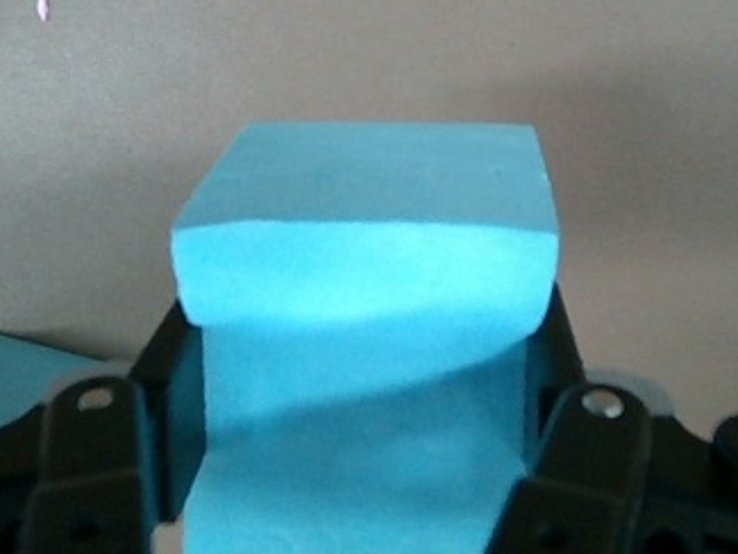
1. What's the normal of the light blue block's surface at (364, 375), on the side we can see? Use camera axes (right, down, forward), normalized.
x=-0.07, y=0.48, z=-0.88
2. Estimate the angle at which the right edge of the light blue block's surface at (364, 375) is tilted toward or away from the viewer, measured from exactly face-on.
toward by 5°
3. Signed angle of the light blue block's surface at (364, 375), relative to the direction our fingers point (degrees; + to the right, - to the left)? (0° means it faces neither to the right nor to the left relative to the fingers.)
0
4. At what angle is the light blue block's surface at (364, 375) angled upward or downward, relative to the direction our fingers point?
down by 7°
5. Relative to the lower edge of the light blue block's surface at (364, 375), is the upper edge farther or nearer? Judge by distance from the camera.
nearer
